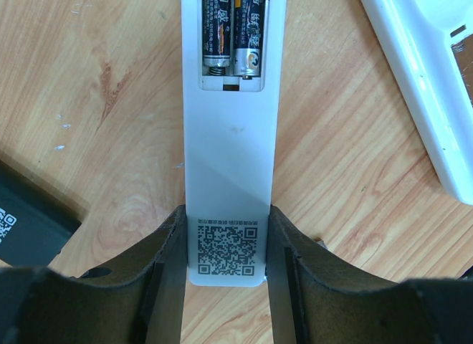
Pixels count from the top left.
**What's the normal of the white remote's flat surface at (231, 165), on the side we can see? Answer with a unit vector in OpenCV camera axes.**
(0.00, 0.33, -0.94)

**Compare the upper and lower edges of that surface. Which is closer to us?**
upper

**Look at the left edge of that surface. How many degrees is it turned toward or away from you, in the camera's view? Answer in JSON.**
{"direction": "away", "degrees": 1}

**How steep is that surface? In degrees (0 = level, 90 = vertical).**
1°

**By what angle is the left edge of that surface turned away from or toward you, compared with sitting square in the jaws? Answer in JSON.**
{"direction": "away", "degrees": 1}

